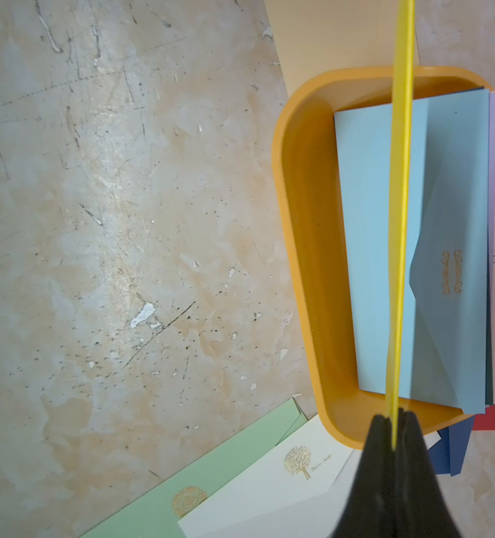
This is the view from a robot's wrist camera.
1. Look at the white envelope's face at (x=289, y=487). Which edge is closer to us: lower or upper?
The upper edge.
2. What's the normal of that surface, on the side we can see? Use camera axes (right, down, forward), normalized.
(-0.12, 0.24, -0.96)
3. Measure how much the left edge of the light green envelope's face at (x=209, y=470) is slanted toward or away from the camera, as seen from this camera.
9 degrees away from the camera.
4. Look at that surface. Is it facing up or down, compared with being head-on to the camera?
Down.
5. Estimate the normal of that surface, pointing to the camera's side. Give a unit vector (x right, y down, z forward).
(-0.12, 0.22, -0.97)
